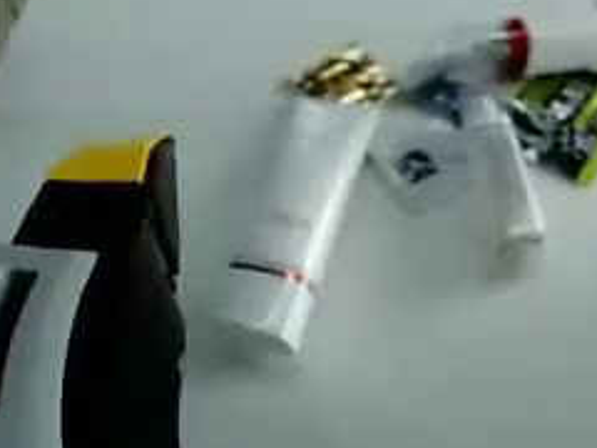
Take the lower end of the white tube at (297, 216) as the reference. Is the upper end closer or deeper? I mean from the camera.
deeper
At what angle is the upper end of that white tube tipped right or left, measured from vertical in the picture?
right by 18 deg
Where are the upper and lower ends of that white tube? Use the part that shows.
(339, 89) and (259, 342)
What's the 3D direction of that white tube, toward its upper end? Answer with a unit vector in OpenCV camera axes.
x=0.24, y=-0.73, z=0.64
